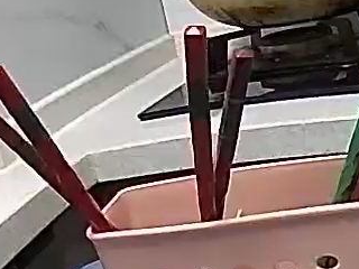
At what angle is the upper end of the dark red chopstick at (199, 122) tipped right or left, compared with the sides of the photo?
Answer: left by 4 degrees
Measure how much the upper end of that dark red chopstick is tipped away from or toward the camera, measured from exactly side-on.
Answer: toward by 39 degrees
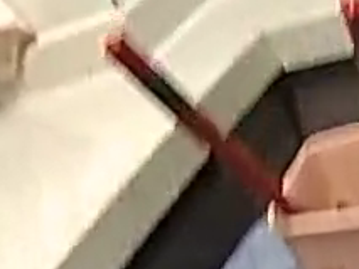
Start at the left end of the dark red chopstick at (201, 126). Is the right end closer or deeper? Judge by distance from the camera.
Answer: deeper
